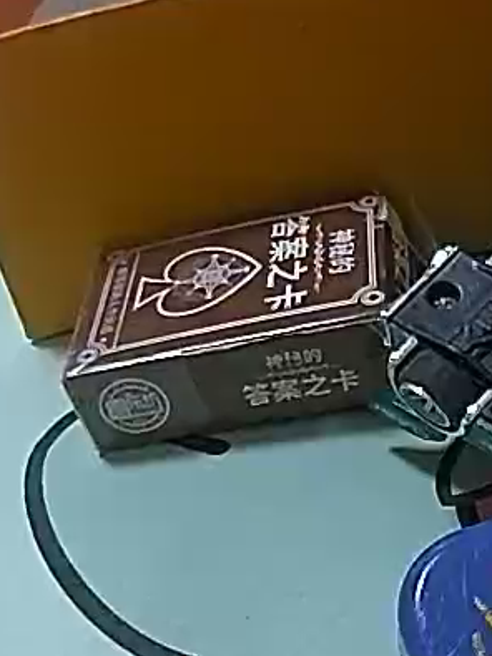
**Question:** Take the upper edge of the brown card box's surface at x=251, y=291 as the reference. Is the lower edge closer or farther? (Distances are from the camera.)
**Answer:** Closer.

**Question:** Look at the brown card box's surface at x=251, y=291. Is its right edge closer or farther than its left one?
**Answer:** Closer.

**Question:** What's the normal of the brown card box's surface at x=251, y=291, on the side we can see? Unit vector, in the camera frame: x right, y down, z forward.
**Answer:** x=-0.25, y=-0.76, z=-0.60

